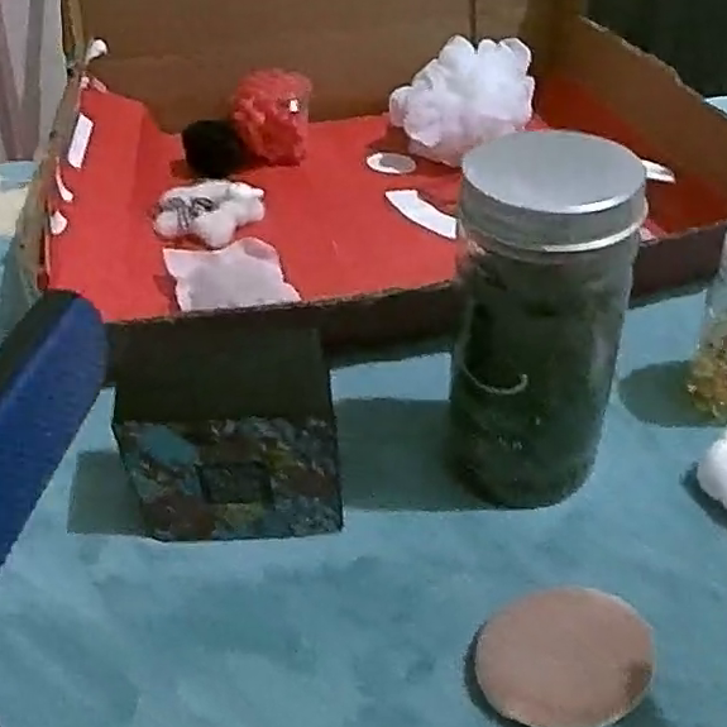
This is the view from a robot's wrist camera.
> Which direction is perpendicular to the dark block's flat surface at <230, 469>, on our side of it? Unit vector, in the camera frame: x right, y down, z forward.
[0.14, 0.68, -0.72]
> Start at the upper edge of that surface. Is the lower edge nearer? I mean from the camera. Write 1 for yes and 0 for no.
0
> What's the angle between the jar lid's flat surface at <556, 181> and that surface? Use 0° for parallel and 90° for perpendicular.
88°.
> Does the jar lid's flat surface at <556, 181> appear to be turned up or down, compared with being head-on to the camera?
Up.
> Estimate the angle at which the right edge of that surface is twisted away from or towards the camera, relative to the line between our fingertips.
Towards by 1°.
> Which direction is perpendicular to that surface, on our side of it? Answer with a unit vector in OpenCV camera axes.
[-0.05, -0.75, -0.66]
